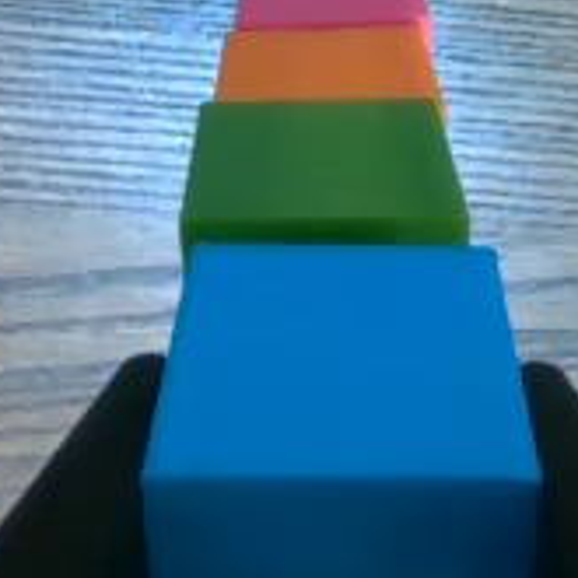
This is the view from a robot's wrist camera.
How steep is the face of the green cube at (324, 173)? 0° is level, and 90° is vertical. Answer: 84 degrees.
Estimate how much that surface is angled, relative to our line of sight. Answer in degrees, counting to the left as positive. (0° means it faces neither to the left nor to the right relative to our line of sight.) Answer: 4
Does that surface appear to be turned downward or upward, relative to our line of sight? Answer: Up.
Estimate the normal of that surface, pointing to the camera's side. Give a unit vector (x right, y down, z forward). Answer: [-0.05, -0.78, -0.62]
